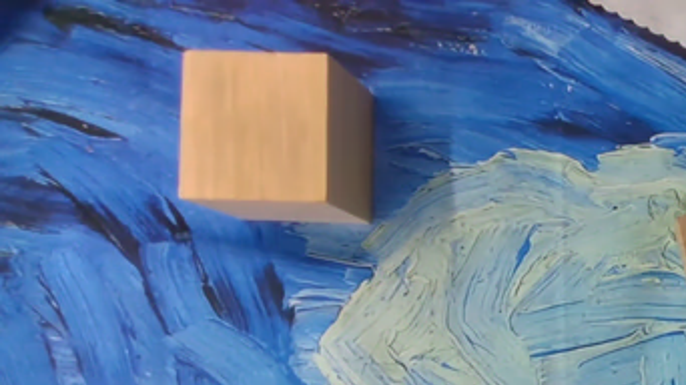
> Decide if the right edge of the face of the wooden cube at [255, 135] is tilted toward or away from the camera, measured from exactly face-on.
Toward the camera
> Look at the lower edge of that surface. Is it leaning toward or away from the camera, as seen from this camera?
Toward the camera
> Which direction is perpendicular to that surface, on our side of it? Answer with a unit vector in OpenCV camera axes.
(-0.30, -0.16, -0.94)
